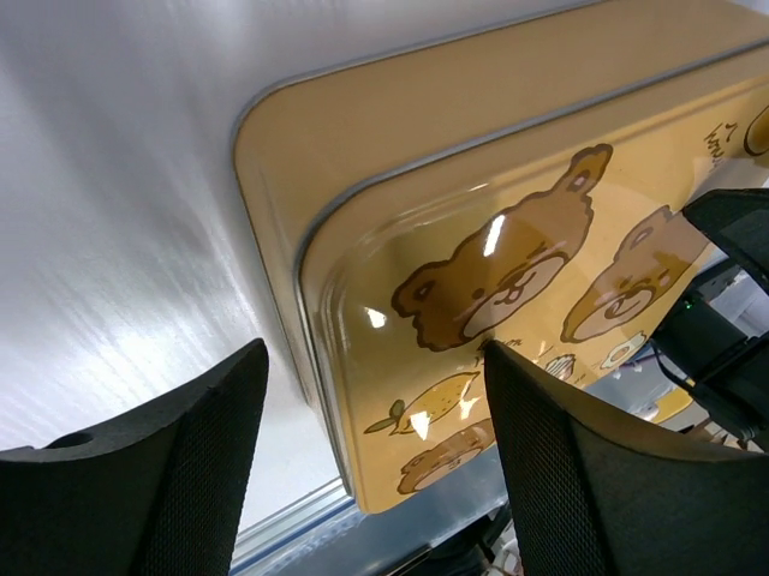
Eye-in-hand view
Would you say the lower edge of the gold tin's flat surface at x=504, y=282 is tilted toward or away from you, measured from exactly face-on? away
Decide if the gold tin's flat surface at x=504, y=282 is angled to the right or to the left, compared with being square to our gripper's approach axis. right
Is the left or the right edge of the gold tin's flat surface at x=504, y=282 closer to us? left
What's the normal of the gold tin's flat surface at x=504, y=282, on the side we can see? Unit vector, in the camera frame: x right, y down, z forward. (0.48, 0.65, -0.59)
